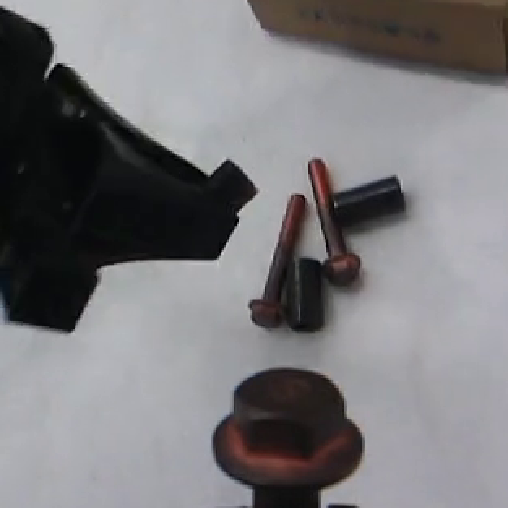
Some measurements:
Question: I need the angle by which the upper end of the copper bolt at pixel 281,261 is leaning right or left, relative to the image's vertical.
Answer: right by 16 degrees

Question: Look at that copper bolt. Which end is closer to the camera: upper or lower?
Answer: the lower end

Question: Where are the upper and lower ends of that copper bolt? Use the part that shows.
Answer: 300,195 and 262,327

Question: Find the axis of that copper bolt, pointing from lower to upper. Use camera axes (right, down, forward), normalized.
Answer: (0.27, -0.86, 0.43)

